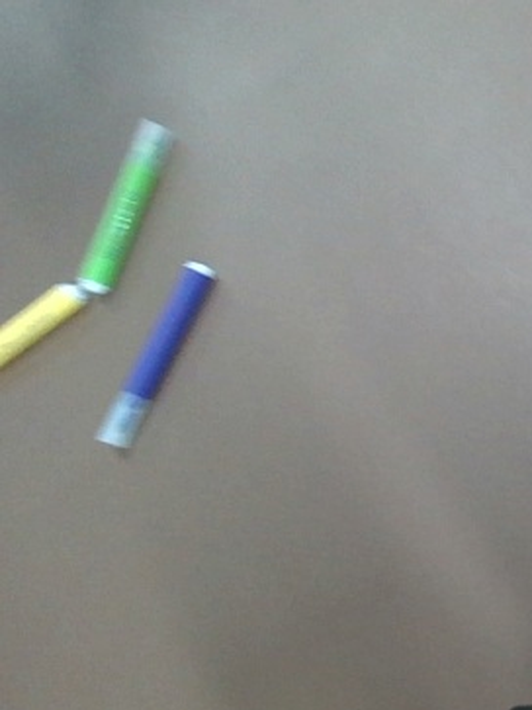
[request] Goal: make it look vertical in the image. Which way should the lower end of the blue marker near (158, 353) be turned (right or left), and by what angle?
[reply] turn it 28 degrees right
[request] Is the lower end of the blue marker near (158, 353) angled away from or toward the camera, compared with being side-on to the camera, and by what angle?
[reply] 1 degree toward
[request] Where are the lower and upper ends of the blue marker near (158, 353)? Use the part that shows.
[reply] (109, 444) and (205, 265)
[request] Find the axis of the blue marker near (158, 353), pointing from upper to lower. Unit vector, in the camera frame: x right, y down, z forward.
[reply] x=-0.44, y=0.89, z=-0.07
